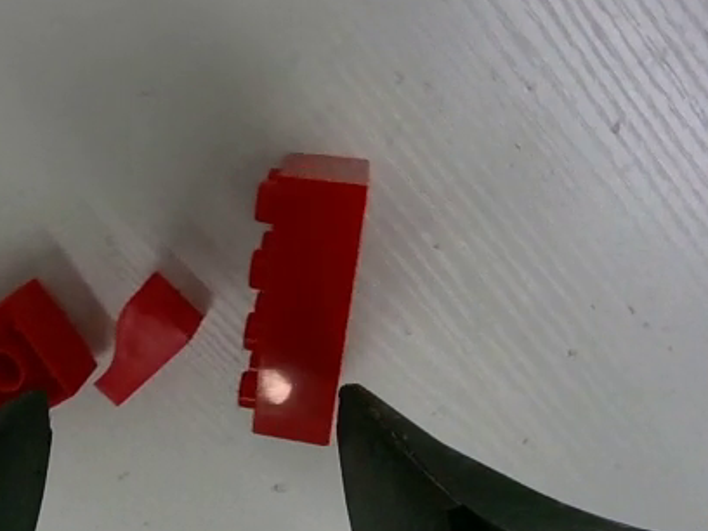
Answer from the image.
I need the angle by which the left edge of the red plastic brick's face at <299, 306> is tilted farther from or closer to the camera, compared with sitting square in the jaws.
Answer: 13 degrees farther.
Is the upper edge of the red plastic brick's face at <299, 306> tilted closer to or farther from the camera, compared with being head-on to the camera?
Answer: Closer.
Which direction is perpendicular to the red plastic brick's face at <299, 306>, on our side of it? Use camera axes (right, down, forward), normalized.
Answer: [-0.05, 0.31, -0.95]
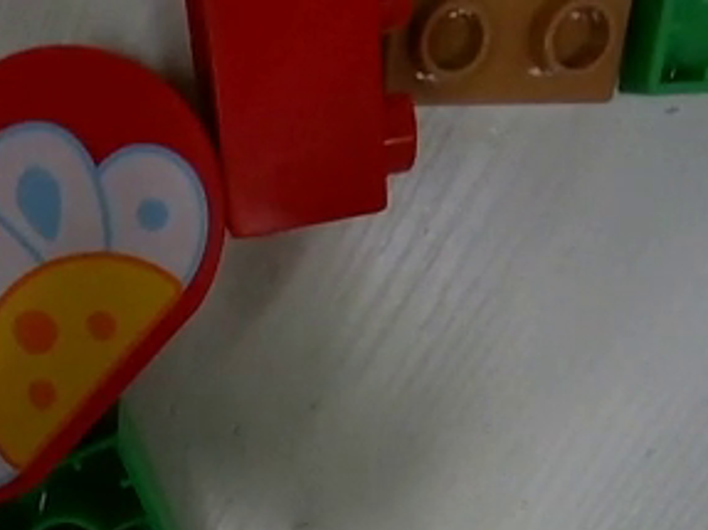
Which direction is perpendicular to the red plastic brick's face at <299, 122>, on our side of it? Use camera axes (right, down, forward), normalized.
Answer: [0.21, 0.18, -0.96]
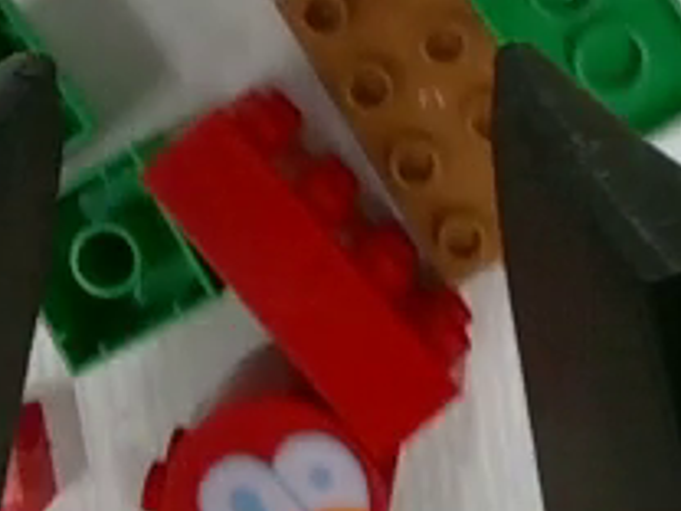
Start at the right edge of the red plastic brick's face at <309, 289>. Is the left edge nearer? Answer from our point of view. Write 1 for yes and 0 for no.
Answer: 0
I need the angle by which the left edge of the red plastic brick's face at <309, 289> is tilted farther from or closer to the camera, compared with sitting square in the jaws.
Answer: 7 degrees farther.
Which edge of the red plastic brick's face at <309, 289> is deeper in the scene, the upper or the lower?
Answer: Lower.
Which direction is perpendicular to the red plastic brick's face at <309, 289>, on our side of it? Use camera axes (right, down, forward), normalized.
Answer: [-0.12, 0.22, -0.97]
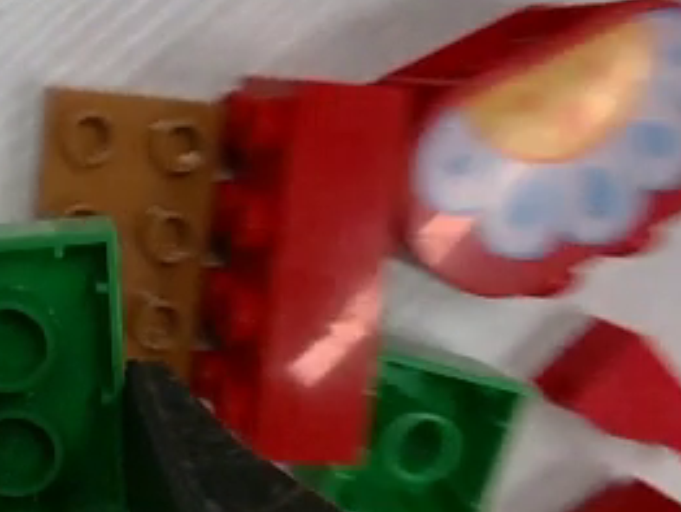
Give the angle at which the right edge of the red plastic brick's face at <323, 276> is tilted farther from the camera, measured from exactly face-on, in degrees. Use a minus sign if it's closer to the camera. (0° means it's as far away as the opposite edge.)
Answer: 20
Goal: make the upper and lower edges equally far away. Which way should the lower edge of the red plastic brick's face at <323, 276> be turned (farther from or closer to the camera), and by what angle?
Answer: Turn it 14 degrees closer to the camera.
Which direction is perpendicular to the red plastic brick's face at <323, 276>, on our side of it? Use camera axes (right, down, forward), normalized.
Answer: [0.35, 0.20, -0.91]
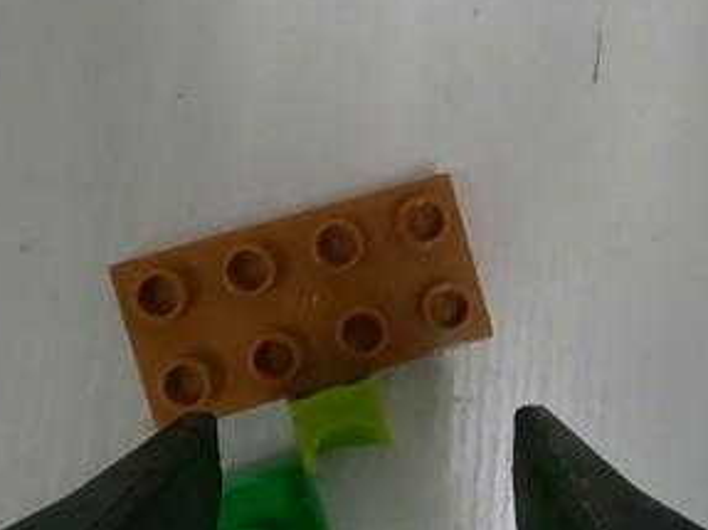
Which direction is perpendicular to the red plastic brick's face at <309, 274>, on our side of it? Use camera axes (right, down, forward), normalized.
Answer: [0.08, -0.02, -1.00]
